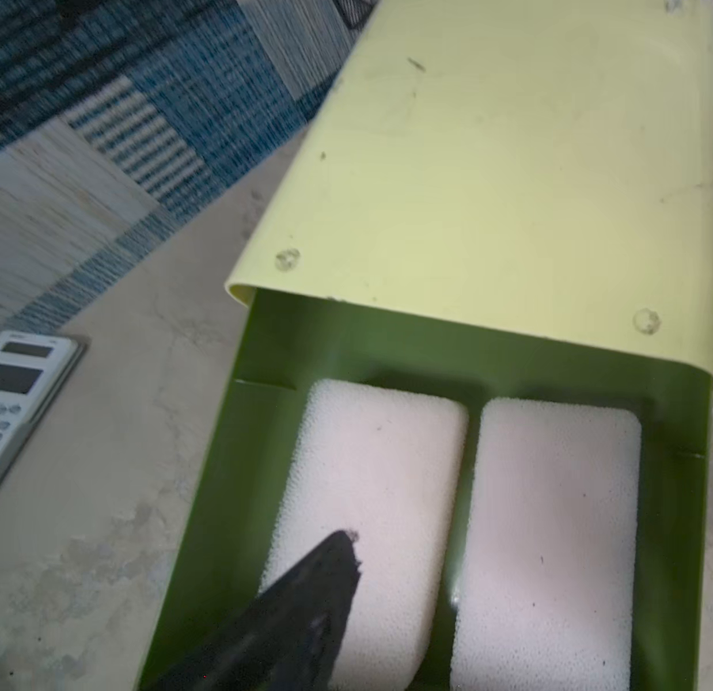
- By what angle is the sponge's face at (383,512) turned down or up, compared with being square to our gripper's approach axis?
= up by 40°
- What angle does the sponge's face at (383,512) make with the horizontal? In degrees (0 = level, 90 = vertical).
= 11°
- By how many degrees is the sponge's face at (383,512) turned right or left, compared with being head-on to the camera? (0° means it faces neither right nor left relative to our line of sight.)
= left by 23°
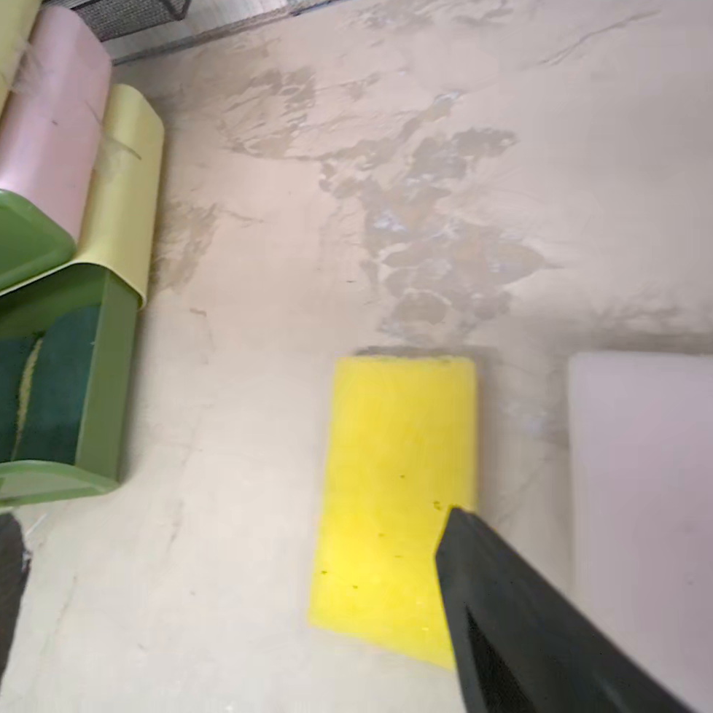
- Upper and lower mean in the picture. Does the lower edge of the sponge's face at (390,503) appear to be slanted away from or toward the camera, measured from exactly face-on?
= toward
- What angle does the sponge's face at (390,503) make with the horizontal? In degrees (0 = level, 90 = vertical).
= 1°
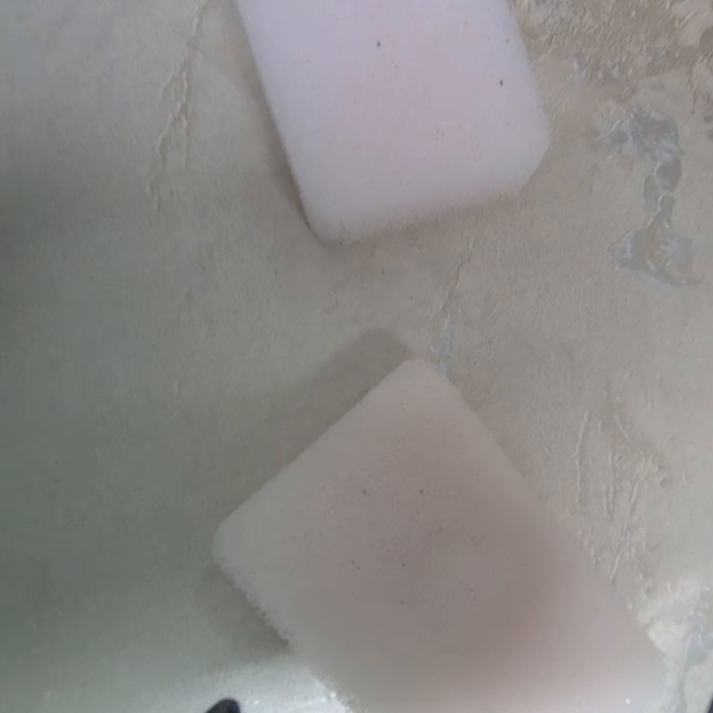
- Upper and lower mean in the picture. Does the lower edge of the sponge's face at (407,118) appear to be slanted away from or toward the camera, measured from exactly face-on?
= toward
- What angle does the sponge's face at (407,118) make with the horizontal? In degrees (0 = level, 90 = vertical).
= 1°
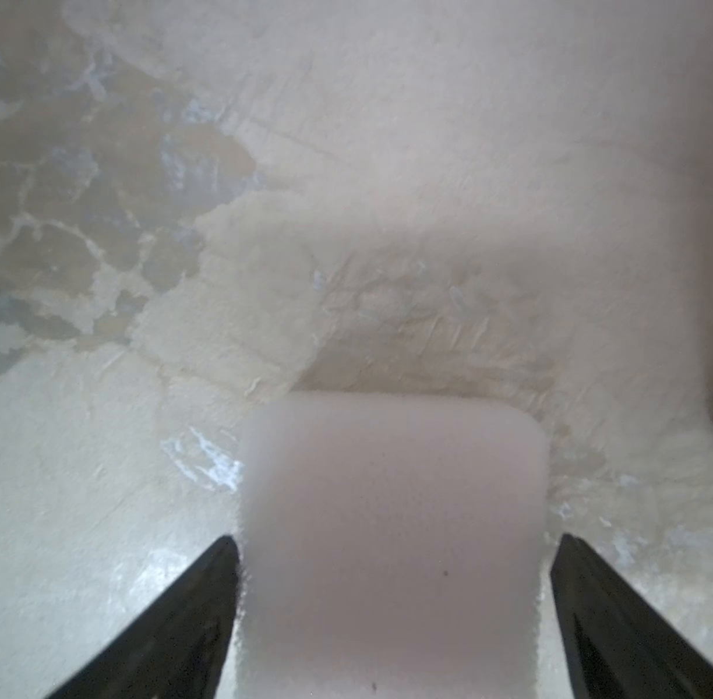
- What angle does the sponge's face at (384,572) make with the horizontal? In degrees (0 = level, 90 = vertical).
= 1°
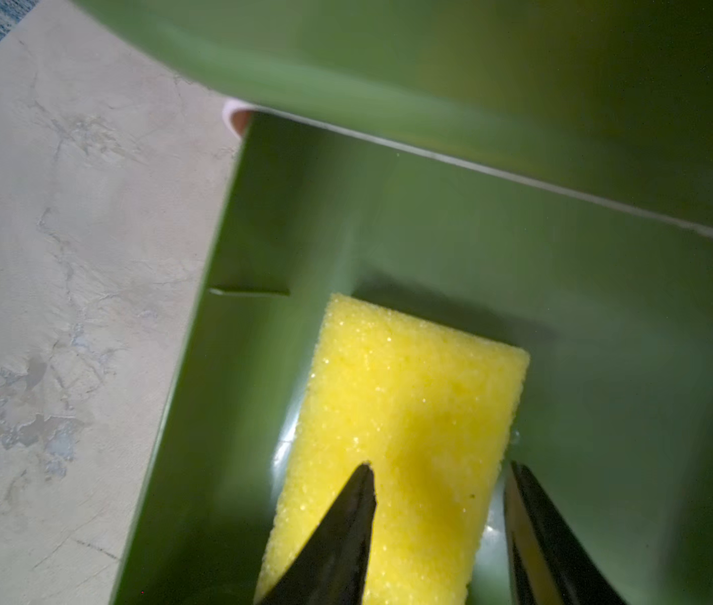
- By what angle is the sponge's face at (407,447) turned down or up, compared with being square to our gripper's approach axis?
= up by 31°
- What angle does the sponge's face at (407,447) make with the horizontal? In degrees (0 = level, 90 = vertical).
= 6°
